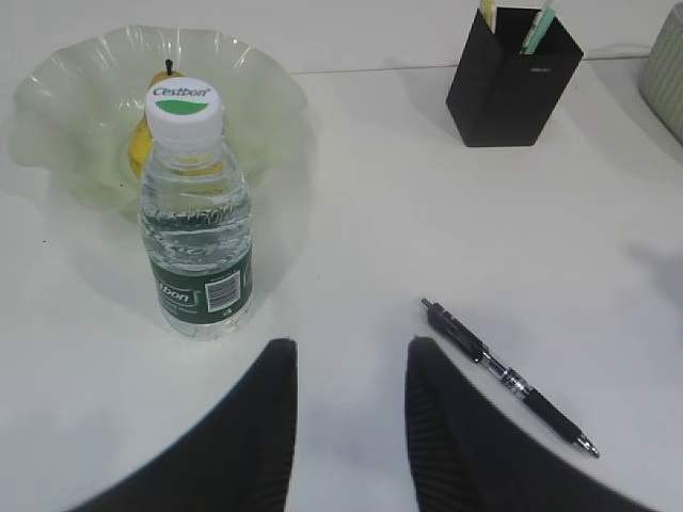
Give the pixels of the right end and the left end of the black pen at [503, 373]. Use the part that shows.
[598, 457] and [421, 301]
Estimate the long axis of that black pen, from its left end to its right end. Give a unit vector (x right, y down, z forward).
(0.69, 0.63, -0.35)
